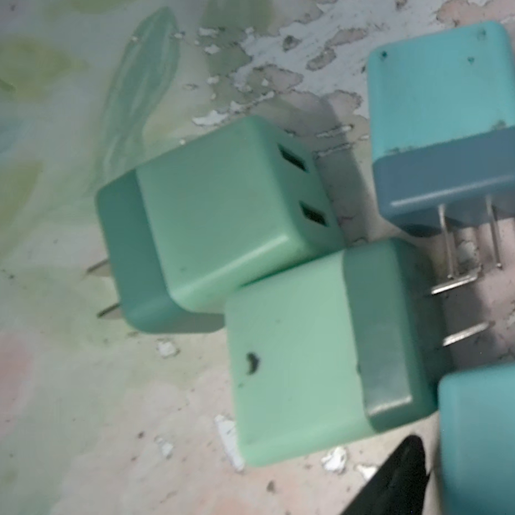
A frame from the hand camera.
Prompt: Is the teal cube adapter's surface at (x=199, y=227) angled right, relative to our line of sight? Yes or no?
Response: no

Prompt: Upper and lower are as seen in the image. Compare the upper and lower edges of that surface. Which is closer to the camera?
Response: the lower edge

